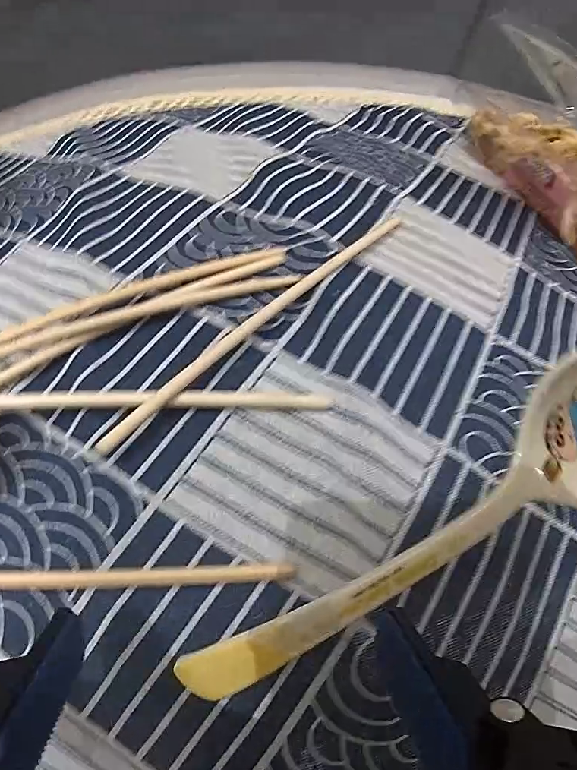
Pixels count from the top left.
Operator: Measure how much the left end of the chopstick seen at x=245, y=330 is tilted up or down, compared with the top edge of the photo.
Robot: 38° down
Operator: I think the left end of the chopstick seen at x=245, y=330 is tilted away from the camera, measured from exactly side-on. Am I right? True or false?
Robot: false
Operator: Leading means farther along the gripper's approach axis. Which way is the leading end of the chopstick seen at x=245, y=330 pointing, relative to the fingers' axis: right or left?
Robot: right
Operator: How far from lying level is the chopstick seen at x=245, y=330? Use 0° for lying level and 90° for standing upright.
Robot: 2°
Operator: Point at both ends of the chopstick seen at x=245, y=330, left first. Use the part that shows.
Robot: x=98, y=453 and x=398, y=219
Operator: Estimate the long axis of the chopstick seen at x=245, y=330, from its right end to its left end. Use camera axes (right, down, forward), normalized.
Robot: x=-0.63, y=0.58, z=-0.51
